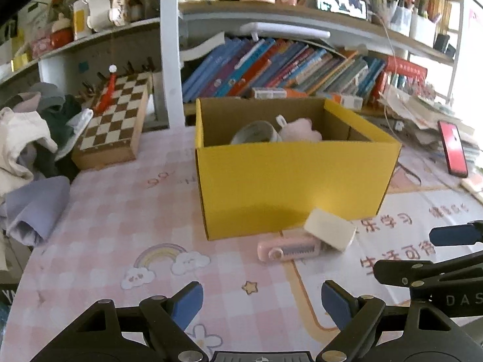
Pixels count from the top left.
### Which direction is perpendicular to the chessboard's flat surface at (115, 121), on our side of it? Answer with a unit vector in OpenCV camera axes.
x=0.05, y=-0.54, z=-0.84

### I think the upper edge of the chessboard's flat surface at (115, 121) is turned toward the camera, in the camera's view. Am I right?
no

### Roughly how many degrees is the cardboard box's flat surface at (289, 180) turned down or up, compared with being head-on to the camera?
35° down

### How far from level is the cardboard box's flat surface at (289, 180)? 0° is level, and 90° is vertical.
90°

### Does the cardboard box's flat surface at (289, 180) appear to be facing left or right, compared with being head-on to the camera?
right

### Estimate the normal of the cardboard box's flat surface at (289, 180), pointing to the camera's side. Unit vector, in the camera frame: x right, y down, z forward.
x=0.17, y=0.54, z=-0.83

